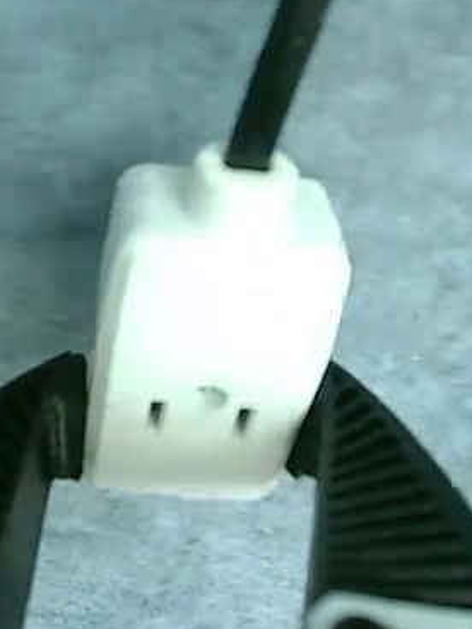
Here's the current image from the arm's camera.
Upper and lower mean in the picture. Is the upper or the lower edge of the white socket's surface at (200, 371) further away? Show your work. Normal (right, down, forward): [0.07, 0.68, -0.73]
Result: lower
